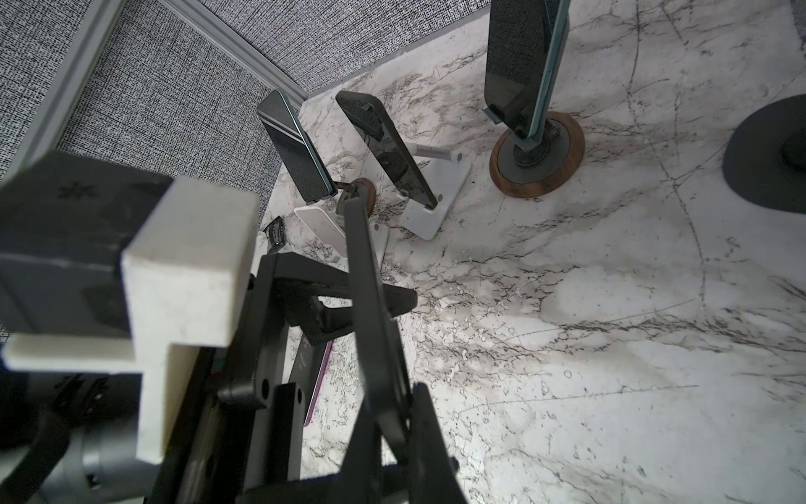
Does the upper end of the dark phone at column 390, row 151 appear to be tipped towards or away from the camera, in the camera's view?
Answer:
towards
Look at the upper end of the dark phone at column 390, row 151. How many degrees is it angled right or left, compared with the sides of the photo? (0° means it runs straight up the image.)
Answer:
34° left
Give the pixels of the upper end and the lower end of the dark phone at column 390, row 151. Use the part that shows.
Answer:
column 346, row 85 and column 430, row 211
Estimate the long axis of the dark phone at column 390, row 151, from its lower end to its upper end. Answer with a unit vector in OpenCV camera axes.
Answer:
[-0.50, -0.52, -0.69]
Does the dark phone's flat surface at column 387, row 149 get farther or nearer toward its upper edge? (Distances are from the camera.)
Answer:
nearer
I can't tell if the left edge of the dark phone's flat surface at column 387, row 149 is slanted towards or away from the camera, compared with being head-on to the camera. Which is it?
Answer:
away
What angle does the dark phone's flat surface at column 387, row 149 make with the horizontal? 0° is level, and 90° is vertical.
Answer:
75°
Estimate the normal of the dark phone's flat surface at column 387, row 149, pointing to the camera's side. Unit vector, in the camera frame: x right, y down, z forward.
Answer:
[-0.63, 0.77, -0.12]
